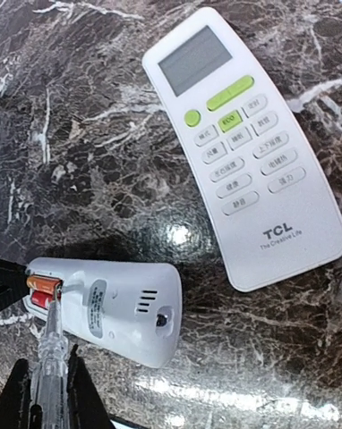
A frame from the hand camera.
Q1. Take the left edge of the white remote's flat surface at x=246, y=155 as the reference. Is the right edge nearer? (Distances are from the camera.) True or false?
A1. true

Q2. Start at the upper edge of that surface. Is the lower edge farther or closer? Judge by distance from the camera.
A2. closer

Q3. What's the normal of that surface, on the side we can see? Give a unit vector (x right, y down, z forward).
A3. x=-0.50, y=-0.08, z=-0.86

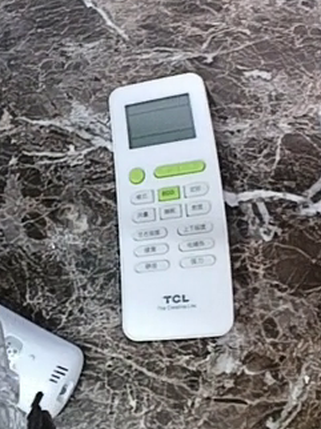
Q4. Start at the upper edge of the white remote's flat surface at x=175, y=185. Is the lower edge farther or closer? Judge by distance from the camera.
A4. closer

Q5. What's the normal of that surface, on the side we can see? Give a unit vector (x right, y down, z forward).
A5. x=-0.18, y=-0.23, z=-0.95

